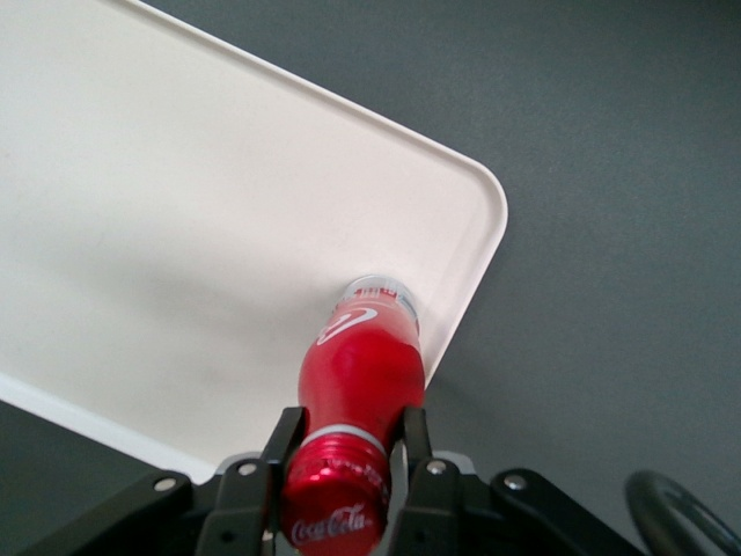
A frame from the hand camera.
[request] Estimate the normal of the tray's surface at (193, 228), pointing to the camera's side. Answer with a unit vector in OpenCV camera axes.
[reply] [-0.02, 0.14, -0.99]
